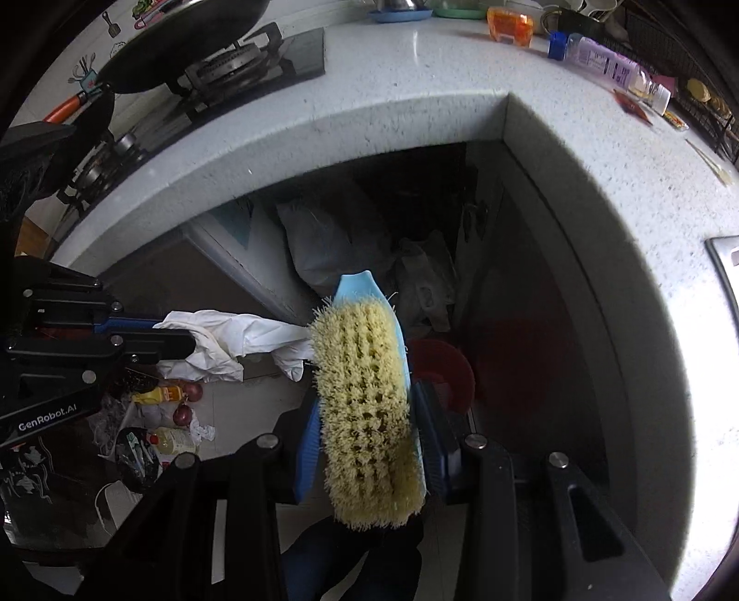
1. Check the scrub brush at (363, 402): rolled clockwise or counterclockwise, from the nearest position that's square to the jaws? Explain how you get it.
Ends: upper (350, 273); lower (379, 529)
Axis, lower to upper (right, down, forward): x=-0.11, y=-0.85, z=0.52
Fingers: x=0.01, y=-0.21, z=0.98
Result: CCW
